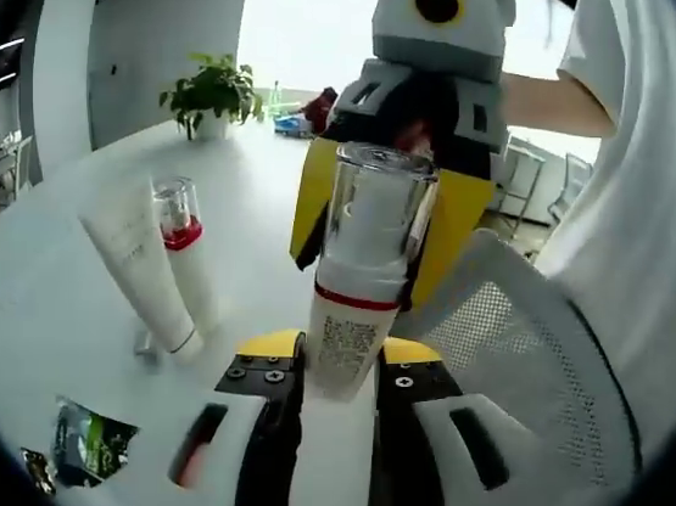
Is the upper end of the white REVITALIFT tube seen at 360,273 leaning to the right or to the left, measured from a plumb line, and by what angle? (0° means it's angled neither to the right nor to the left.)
Left by 1°.
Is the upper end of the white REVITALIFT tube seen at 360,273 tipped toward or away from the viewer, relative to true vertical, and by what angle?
Away by 12°.
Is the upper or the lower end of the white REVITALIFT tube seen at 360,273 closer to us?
Upper.
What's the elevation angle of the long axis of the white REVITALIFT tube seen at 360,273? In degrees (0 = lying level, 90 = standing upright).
77°.
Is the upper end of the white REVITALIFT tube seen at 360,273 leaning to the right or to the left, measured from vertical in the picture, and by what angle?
Right by 13°.
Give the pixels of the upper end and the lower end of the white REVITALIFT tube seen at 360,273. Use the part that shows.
387,148 and 328,395
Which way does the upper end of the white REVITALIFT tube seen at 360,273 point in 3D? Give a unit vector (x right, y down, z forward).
(0.16, -0.89, -0.42)
